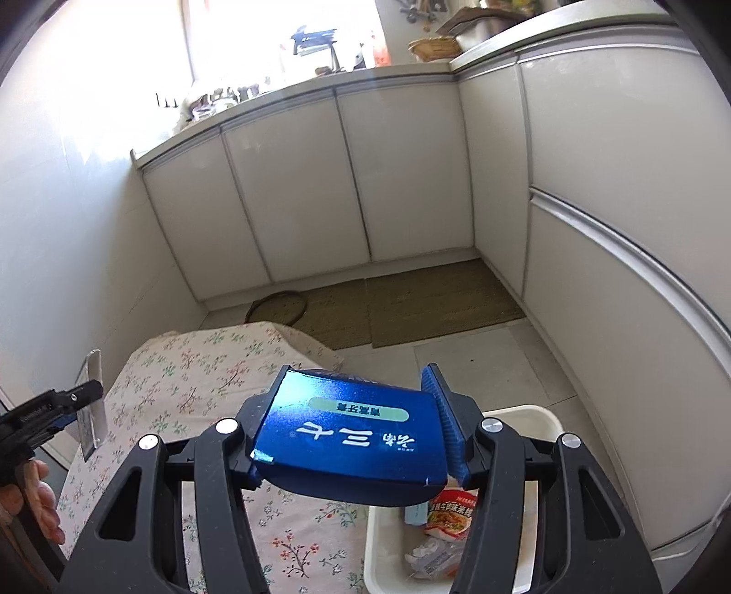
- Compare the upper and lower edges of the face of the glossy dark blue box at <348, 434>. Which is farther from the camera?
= upper
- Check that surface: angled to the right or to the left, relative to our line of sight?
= right
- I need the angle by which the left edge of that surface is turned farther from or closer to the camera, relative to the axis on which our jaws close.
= 8° closer
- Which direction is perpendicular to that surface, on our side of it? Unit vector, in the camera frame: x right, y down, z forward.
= (0.15, -0.91, -0.40)
